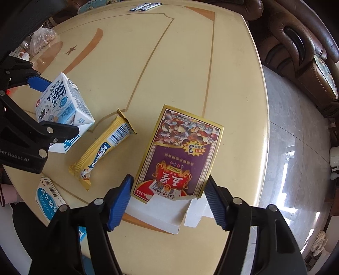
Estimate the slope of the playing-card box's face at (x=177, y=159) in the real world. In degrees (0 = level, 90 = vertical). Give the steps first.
Normal (right, down, forward): x=-0.06, y=-0.15, z=-0.99
Up: x=0.00, y=-0.22, z=-0.98
Result: 5°.
